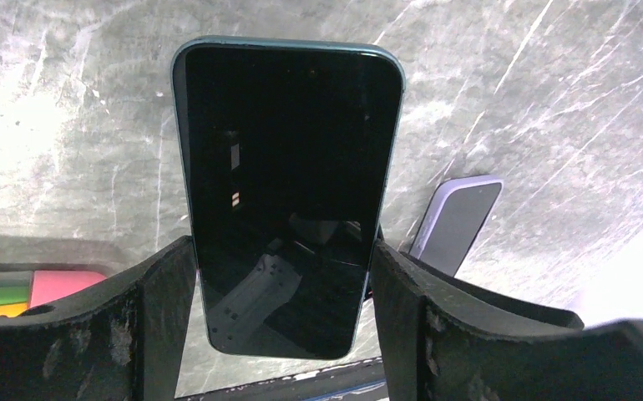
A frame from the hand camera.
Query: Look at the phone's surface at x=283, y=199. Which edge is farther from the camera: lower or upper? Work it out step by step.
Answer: Normal (right, down, forward): x=0.03, y=0.49, z=-0.87
Result: The lower edge
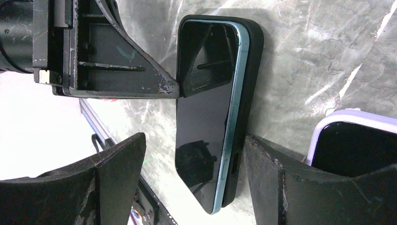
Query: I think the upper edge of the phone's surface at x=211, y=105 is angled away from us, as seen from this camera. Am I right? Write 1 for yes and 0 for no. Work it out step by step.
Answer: Normal (right, down, forward): x=-0.81, y=0.17, z=-0.56
Result: 0
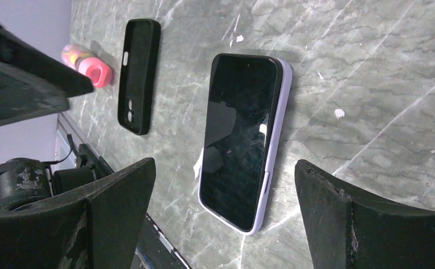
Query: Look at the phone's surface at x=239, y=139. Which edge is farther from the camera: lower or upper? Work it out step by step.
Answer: Normal (right, down, forward): x=-0.71, y=0.09, z=-0.70
Result: The lower edge
